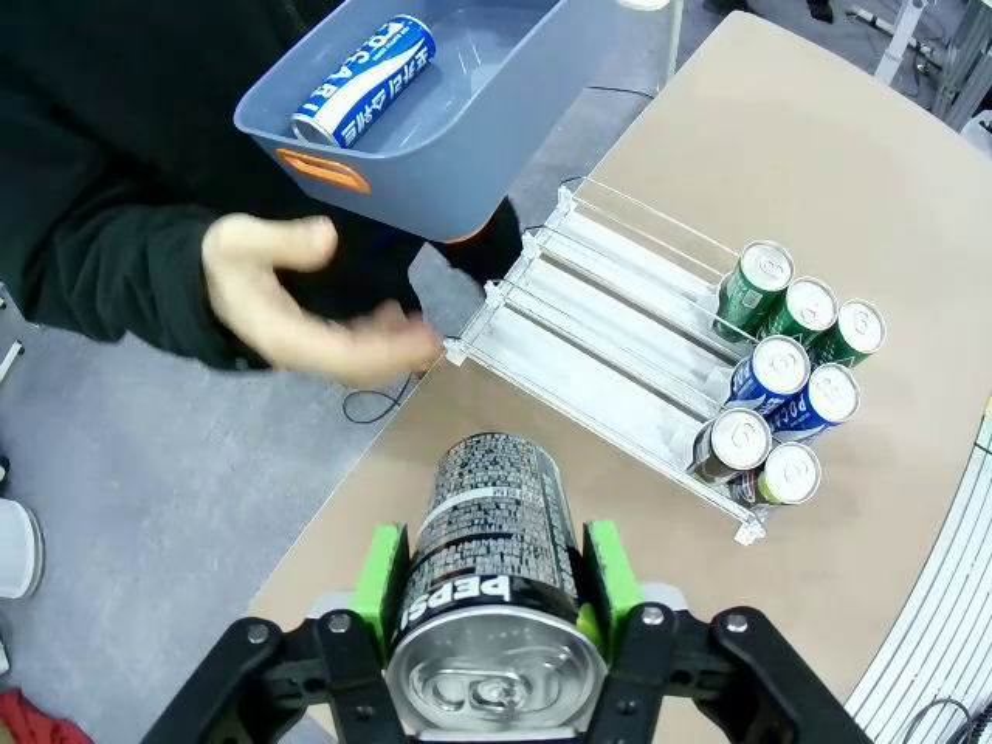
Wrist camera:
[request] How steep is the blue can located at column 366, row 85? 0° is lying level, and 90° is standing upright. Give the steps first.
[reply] Ends: right column 428, row 28; left column 307, row 145
Axis, left to right (right, down, forward): (0.55, -0.81, 0.21)
Up: (-0.13, -0.30, -0.94)
Result: 1°.
